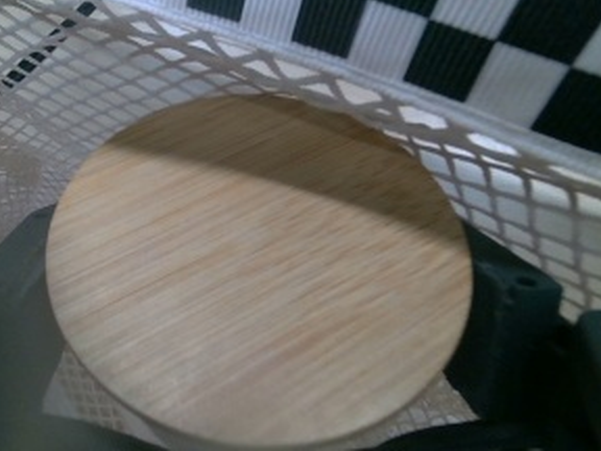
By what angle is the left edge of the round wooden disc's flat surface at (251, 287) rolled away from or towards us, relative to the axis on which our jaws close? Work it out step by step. Normal (right, down, forward): x=0.22, y=-0.36, z=-0.91
Line between the fingertips: x=0.97, y=0.00, z=0.23
Result: 0 deg
